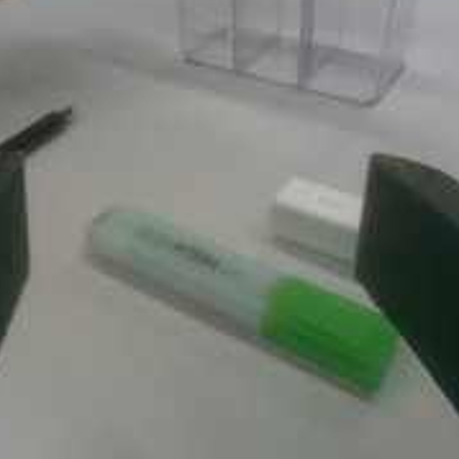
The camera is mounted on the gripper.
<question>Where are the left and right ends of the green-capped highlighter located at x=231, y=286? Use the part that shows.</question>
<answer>x=92, y=218 and x=389, y=363</answer>
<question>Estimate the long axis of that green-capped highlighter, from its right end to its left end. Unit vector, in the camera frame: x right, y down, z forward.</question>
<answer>[-0.86, -0.36, 0.37]</answer>
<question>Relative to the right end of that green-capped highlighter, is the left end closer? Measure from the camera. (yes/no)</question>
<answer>No.</answer>
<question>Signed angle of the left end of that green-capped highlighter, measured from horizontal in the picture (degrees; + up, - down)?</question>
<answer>26</answer>
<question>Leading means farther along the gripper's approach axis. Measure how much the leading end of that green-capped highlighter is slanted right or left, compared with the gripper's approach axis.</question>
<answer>Left by 52°.</answer>
